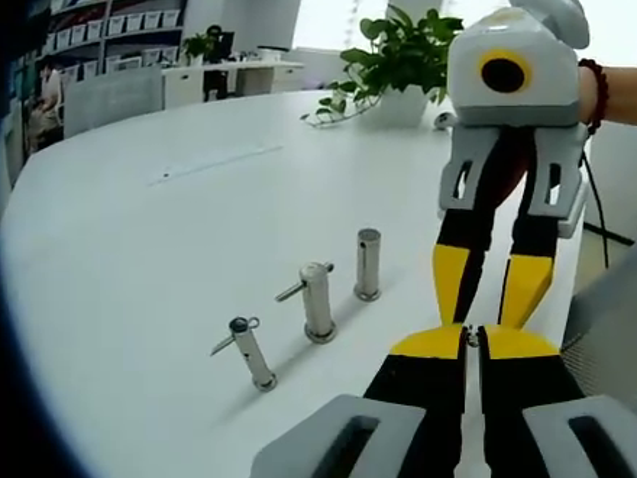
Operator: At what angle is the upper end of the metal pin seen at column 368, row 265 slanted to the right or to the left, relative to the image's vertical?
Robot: right by 3°
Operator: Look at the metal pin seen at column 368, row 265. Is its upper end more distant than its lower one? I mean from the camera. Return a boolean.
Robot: false
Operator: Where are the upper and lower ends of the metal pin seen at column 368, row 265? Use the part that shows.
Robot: column 370, row 229 and column 366, row 300
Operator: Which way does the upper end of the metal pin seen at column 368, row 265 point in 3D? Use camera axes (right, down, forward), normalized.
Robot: (-0.01, -0.83, -0.56)
